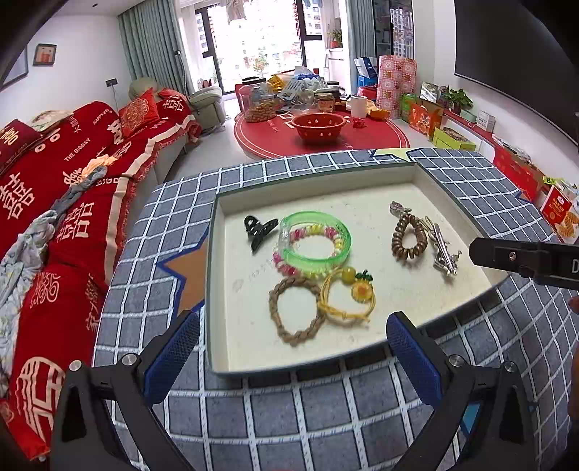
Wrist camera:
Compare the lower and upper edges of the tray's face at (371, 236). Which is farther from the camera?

The upper edge

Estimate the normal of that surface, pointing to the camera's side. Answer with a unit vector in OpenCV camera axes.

x=-0.11, y=-0.68, z=-0.72

